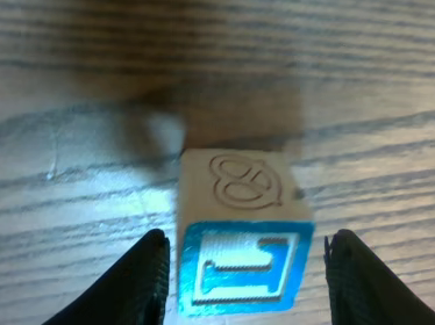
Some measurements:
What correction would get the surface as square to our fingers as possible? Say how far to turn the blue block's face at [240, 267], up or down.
Turn it down by 3 degrees.
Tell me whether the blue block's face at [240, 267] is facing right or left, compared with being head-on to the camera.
Right.
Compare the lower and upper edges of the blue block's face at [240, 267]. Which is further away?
Lower.
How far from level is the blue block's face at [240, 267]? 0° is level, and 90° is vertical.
3 degrees.
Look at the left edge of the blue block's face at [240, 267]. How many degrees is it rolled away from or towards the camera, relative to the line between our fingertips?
Towards by 9 degrees.
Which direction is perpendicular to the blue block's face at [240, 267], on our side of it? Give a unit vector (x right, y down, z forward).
[0.08, 0.49, -0.87]
